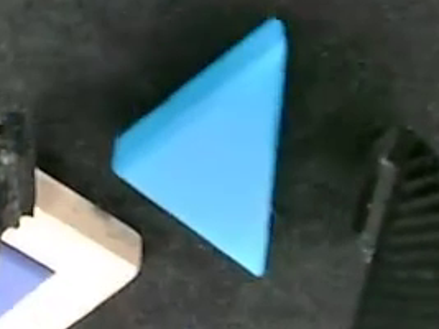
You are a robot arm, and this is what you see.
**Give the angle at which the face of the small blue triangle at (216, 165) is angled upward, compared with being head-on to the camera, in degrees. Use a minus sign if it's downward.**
-40

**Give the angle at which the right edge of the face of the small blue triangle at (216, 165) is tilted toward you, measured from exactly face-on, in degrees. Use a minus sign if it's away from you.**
-6

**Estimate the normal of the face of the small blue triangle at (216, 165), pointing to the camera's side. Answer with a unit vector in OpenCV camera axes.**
x=0.08, y=0.64, z=-0.76

